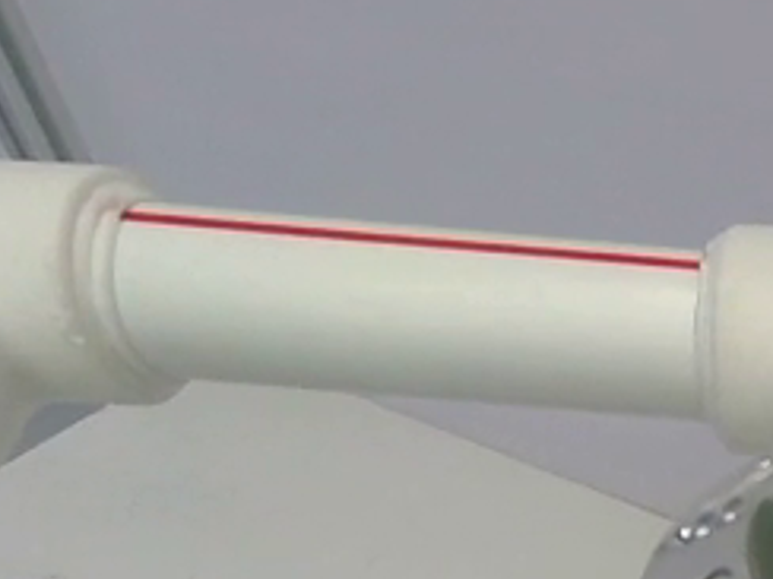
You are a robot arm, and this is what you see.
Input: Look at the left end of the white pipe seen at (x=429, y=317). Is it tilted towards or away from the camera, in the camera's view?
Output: Away from the camera
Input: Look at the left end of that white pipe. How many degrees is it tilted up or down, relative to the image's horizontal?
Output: 5° up
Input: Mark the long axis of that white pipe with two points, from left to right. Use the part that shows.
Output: (x=108, y=288) and (x=701, y=342)
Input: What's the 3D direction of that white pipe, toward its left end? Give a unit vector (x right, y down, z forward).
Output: (-0.93, -0.02, 0.37)
